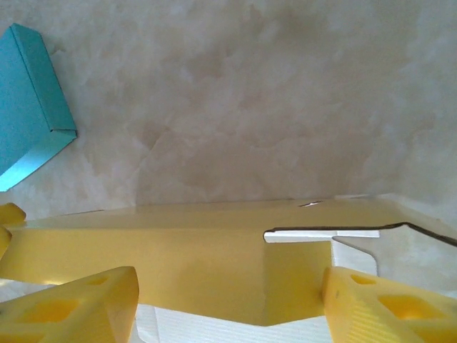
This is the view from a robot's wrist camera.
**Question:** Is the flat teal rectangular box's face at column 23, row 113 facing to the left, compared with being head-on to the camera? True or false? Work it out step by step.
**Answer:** Normal (right, down, forward): x=-0.44, y=0.13, z=-0.89
Result: True

